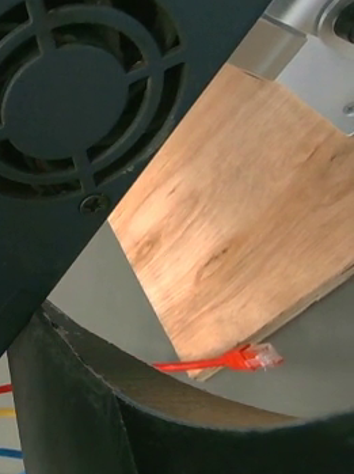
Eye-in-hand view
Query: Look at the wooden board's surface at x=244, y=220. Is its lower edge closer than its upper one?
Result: Yep
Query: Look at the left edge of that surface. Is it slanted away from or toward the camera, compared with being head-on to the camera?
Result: Away
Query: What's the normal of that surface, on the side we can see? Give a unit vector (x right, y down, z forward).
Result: x=-0.66, y=-0.22, z=-0.72
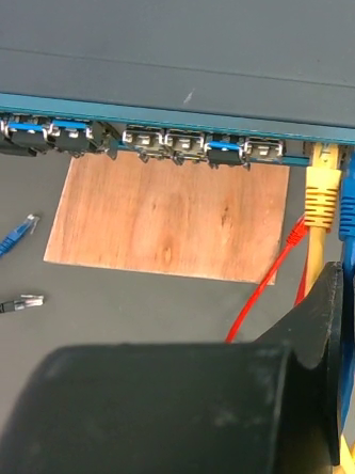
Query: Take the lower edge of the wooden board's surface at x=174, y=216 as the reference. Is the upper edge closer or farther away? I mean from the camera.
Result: Farther away
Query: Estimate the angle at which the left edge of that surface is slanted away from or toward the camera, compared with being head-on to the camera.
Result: 15° away
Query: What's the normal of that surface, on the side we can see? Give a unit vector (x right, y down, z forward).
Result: x=-0.24, y=-0.21, z=-0.95
